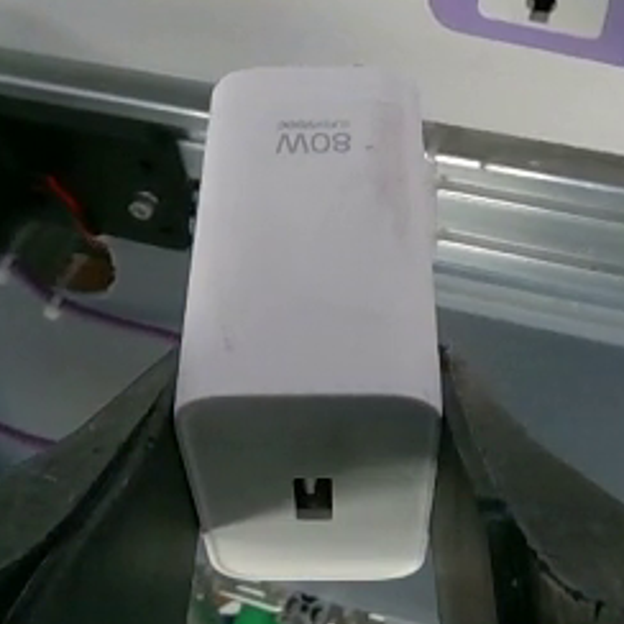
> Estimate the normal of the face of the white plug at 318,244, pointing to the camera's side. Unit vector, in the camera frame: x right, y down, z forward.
[-0.07, -0.55, -0.83]
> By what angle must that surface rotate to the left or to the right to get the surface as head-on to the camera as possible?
Turn it right by 5 degrees.
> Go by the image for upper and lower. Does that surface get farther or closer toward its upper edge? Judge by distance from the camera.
Farther.
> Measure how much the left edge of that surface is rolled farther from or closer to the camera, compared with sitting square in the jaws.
Farther by 2 degrees.
